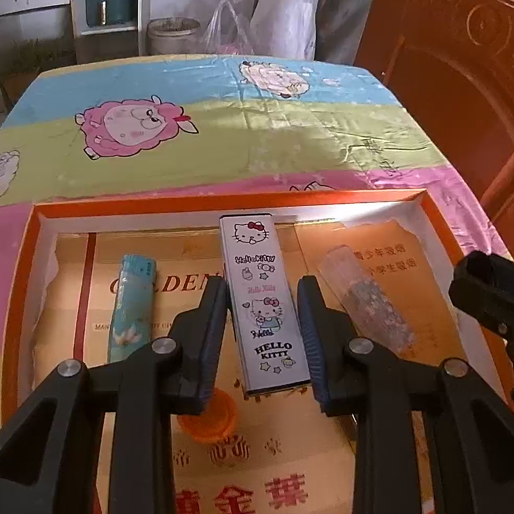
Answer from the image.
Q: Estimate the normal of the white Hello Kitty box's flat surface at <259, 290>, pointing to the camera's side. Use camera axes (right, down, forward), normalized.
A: [0.12, -0.51, -0.85]
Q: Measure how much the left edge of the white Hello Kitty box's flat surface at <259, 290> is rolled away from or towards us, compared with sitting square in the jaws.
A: Towards by 7°.
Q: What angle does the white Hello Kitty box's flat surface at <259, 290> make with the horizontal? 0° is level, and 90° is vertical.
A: 2°.
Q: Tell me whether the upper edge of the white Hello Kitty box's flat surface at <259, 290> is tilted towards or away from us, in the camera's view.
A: Away.
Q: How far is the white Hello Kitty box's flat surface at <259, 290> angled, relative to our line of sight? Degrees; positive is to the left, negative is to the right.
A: -8
